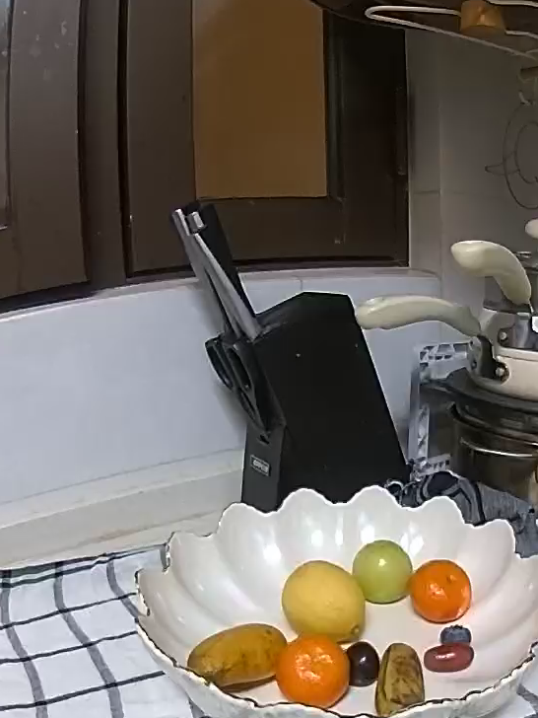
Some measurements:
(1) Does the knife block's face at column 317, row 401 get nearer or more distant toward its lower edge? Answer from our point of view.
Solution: more distant
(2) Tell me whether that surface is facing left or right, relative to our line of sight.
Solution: right
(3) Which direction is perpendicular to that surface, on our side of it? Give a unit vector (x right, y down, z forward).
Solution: x=0.39, y=0.09, z=-0.91
